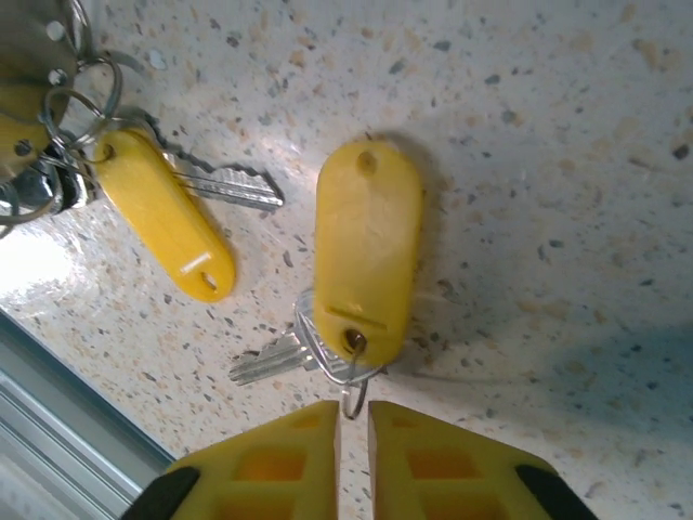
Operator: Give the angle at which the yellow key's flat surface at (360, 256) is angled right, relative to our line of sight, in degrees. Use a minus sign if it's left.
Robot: -21
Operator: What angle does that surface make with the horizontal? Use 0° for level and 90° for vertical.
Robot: 2°.
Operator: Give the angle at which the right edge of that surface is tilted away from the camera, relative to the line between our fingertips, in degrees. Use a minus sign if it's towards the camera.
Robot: -21
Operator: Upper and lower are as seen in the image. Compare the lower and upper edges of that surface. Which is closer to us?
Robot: The upper edge.
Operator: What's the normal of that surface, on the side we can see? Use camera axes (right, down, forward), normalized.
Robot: x=-0.37, y=0.37, z=-0.85
